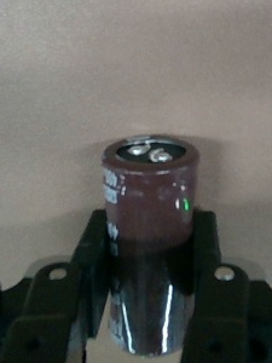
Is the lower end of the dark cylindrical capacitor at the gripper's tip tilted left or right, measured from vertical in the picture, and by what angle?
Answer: left by 1°
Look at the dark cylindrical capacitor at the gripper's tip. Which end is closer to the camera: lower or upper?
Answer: upper
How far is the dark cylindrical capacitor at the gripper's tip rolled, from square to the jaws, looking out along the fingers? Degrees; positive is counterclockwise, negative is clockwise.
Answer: -3
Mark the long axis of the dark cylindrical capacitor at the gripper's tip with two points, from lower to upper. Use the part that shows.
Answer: (149, 355) and (152, 136)
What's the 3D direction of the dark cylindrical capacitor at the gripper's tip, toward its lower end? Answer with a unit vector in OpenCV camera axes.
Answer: x=0.00, y=0.93, z=0.36
